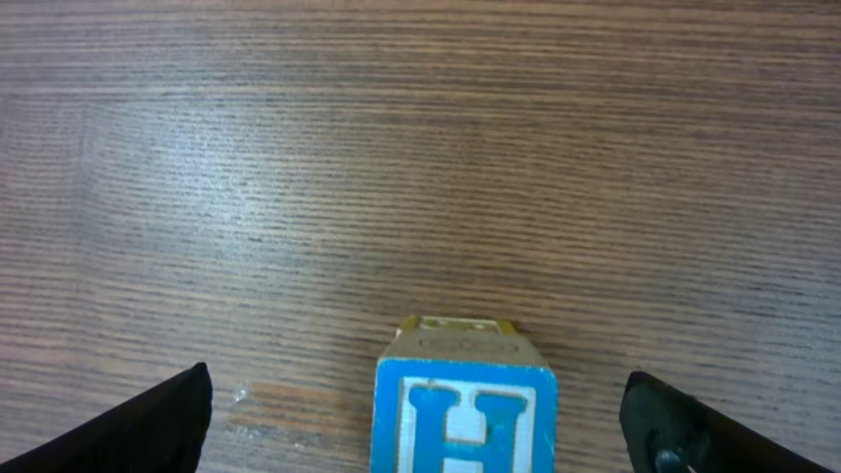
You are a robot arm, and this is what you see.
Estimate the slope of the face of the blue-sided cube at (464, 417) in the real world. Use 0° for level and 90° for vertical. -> 2 degrees
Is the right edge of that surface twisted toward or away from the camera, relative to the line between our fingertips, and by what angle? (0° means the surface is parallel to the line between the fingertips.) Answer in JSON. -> {"direction": "toward", "degrees": 7}
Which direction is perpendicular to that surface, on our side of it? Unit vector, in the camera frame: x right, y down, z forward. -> x=-0.11, y=-0.01, z=-0.99
